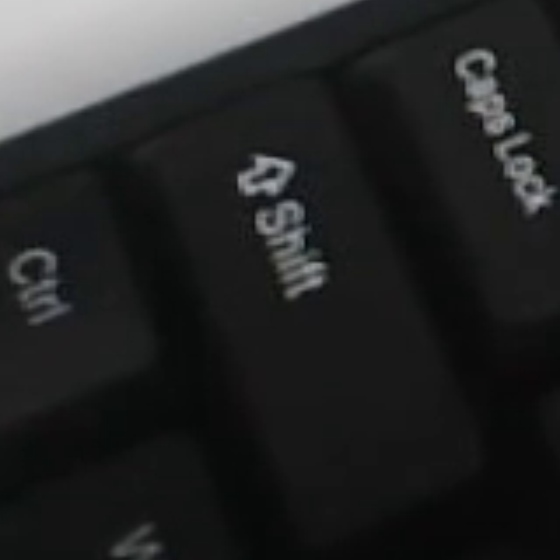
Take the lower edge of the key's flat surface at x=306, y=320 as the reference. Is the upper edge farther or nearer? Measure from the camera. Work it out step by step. Normal (right, down, forward): x=-0.24, y=-0.36, z=-0.90
Result: farther
